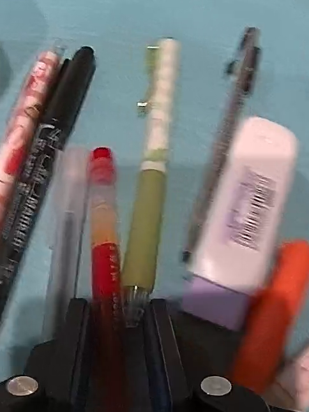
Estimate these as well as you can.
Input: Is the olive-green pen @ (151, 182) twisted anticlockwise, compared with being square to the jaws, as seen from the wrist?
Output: no
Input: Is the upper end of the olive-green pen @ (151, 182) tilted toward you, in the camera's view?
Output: no
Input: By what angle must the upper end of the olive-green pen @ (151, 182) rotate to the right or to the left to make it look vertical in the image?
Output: turn it to the left by 7°
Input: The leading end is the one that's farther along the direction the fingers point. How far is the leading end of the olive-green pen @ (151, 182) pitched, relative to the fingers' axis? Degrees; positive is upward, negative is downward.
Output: 50
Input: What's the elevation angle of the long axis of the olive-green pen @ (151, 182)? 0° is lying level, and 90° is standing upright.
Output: 1°
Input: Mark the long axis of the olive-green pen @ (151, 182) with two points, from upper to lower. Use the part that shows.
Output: (168, 38) and (131, 326)
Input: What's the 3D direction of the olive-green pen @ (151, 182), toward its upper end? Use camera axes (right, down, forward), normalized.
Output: [0.11, -0.89, 0.44]
